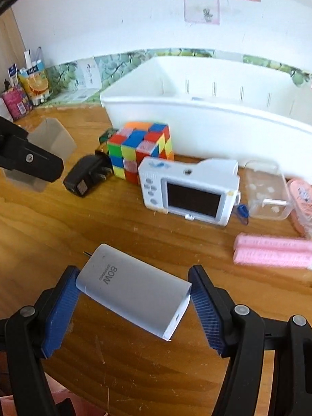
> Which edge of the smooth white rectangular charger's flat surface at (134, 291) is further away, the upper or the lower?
The upper edge
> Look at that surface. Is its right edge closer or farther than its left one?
Closer
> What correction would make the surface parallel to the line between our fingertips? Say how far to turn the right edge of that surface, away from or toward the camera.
Turn it 12° away from the camera
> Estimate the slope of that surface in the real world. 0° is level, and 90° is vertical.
3°
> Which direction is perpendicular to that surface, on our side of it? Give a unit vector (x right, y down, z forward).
x=-0.13, y=-0.62, z=-0.77
